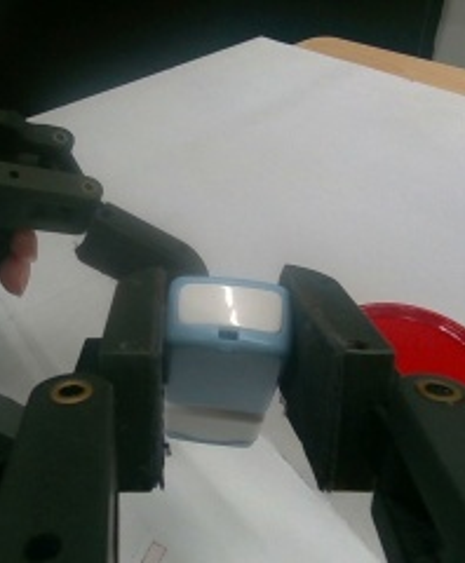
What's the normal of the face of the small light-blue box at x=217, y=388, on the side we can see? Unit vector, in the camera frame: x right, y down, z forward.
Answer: x=0.08, y=0.66, z=-0.74
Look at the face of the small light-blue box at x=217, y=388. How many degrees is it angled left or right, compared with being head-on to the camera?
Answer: Right by 5 deg.
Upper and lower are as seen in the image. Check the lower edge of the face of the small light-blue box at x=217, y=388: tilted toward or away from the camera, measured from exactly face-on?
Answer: Away.
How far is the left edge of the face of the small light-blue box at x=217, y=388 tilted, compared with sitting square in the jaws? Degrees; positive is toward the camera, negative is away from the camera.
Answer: 0
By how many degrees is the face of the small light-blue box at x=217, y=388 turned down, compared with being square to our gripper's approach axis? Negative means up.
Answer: 24
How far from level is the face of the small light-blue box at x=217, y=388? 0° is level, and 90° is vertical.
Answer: 90 deg.
